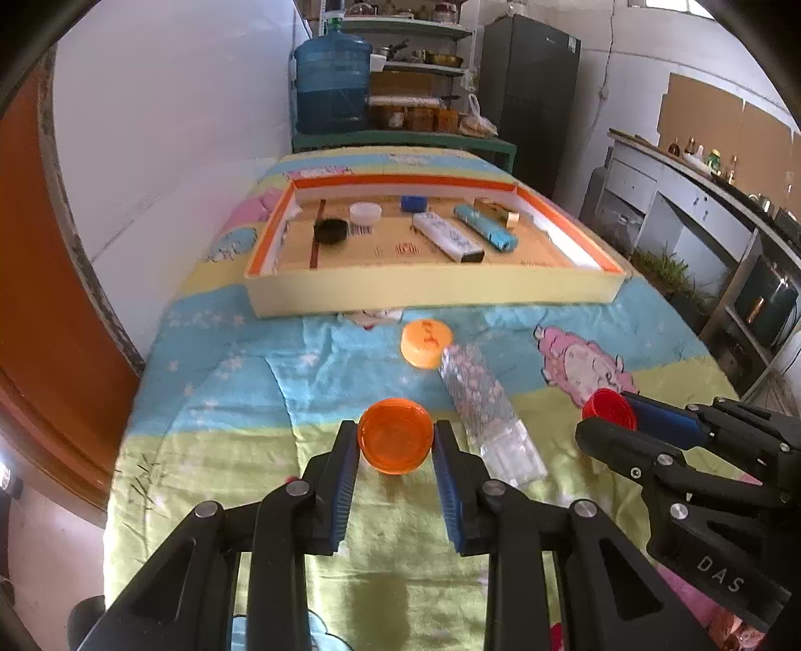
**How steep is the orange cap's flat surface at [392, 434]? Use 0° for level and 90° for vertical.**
30 degrees

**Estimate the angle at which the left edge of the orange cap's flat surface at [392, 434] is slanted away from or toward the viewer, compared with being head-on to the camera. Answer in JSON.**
{"direction": "toward", "degrees": 4}

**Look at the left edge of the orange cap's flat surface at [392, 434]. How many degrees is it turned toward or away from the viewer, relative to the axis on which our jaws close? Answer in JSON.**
{"direction": "toward", "degrees": 4}

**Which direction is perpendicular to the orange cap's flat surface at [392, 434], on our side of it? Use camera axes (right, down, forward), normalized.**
(0.09, -0.30, -0.95)

